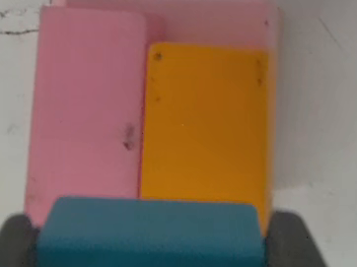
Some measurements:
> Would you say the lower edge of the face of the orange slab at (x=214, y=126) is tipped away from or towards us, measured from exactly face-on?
away
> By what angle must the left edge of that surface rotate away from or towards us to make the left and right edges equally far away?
turn it towards us by 7°
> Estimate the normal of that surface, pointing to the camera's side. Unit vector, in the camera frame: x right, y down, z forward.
[-0.18, 0.15, -0.97]
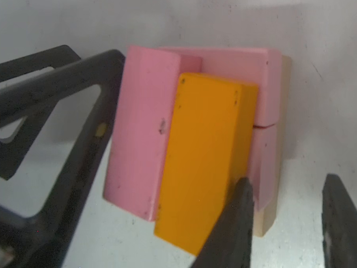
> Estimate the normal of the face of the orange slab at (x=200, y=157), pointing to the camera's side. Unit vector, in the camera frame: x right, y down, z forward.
[-0.64, 0.17, -0.75]
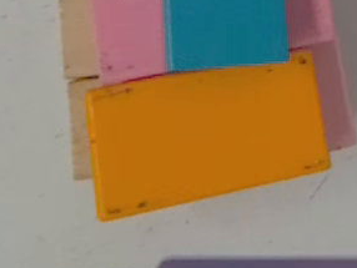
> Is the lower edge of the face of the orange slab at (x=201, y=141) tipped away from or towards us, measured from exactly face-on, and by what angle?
away by 7°
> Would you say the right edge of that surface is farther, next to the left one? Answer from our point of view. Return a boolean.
true
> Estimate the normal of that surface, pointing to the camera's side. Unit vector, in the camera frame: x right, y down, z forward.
[0.13, 0.12, -0.98]
